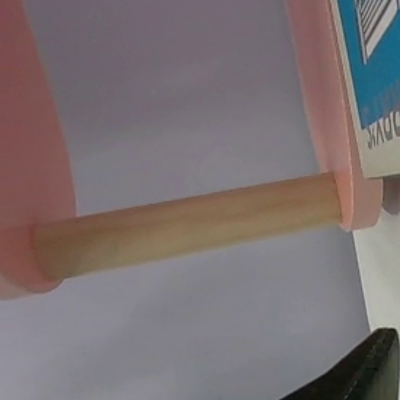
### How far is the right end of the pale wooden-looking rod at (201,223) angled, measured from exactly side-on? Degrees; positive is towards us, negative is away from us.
6

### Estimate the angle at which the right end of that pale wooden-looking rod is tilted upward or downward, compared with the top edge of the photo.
Upward by 12 degrees

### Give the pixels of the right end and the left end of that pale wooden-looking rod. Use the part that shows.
(337,194) and (37,257)

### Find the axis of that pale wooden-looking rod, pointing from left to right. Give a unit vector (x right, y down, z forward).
x=0.97, y=-0.23, z=-0.09

